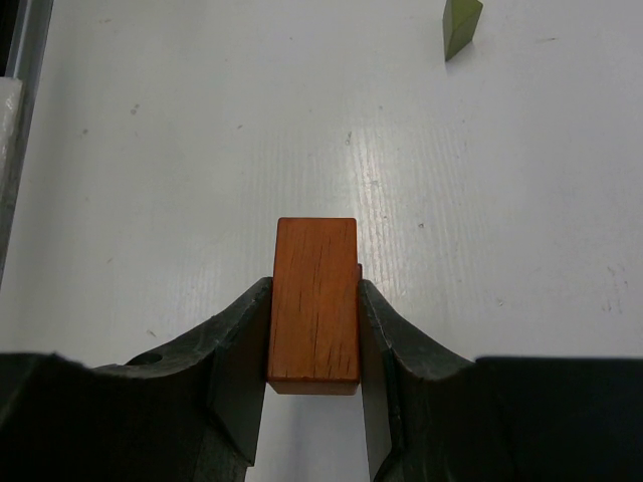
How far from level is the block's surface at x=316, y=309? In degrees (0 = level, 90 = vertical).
14°

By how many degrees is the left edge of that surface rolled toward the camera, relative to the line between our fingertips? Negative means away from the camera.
0

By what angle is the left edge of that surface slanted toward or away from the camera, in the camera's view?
away by 3°

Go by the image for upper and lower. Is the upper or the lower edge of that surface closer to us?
lower

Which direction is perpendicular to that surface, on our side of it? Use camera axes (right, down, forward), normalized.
x=-0.03, y=-0.48, z=-0.88

